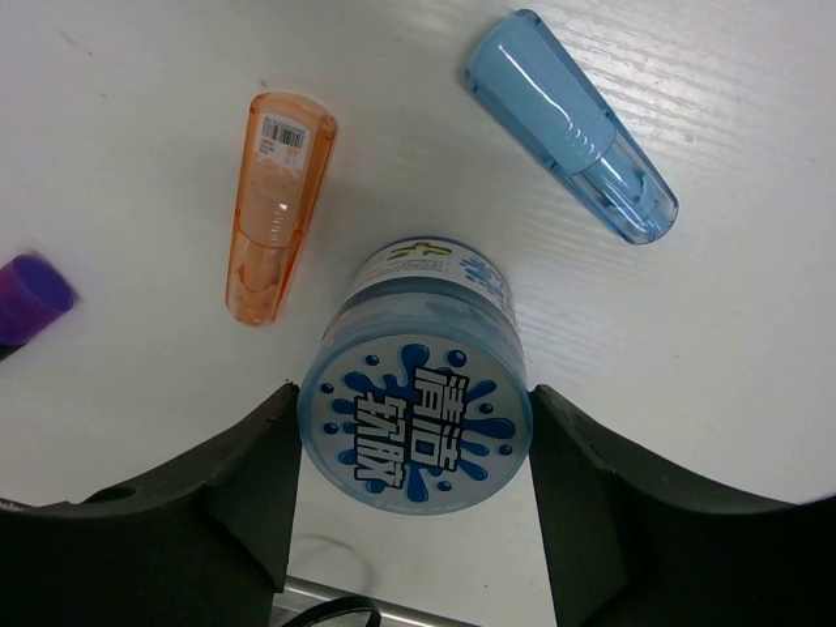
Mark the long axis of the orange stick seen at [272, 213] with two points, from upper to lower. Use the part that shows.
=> [301, 96] and [246, 324]
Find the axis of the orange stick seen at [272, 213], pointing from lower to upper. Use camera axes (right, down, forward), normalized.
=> x=0.35, y=-0.81, z=-0.48
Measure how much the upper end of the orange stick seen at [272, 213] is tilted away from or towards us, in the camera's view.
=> towards us by 25 degrees
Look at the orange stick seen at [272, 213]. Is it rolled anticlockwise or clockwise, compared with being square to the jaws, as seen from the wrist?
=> clockwise
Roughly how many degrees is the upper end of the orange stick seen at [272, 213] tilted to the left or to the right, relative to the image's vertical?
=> to the right by 14 degrees
